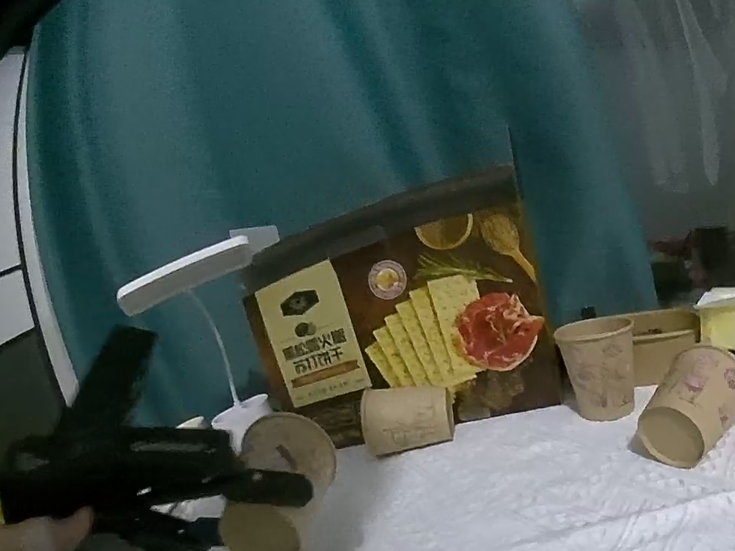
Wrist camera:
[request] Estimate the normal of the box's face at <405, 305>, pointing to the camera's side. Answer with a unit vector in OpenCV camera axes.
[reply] x=-0.37, y=0.08, z=-0.93
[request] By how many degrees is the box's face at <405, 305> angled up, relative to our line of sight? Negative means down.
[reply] -9
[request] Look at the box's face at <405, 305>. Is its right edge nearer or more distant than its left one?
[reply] nearer
